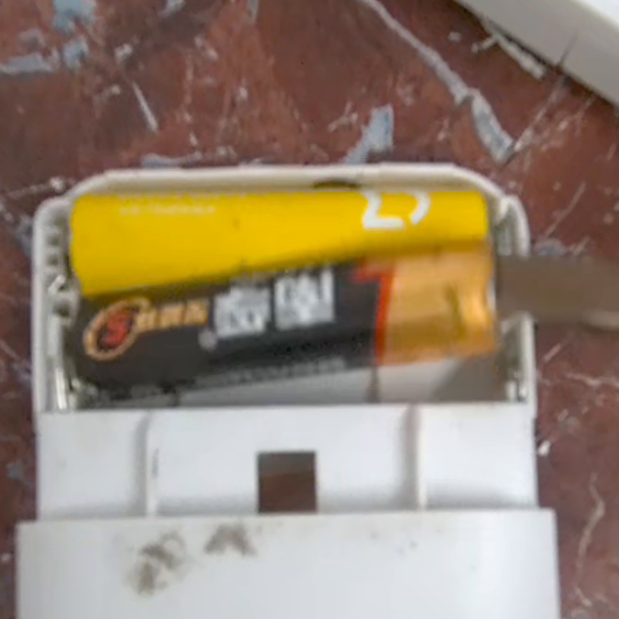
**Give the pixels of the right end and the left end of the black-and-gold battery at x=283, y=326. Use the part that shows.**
x=495, y=296 and x=70, y=356

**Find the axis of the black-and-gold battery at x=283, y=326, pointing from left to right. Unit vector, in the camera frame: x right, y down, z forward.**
(0.99, -0.13, -0.08)

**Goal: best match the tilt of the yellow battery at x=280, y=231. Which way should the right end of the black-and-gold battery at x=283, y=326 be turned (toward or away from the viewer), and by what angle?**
Turn it 3° away from the viewer

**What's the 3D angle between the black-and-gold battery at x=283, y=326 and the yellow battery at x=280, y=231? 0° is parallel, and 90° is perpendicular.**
4°

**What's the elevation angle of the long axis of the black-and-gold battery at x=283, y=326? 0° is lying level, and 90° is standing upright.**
8°

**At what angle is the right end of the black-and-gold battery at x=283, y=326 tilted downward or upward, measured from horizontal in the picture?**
8° upward

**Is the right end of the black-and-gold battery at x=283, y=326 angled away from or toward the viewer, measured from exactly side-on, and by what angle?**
6° toward the viewer

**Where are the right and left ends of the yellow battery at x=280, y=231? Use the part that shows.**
x=489, y=212 and x=69, y=250

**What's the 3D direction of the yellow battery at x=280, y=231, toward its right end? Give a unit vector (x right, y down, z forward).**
(1.00, -0.08, -0.02)

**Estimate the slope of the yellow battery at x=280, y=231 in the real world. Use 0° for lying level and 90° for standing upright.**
4°

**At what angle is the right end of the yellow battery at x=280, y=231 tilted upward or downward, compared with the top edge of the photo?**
5° upward

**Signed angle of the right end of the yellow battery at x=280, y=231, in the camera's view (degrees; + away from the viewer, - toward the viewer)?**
-3

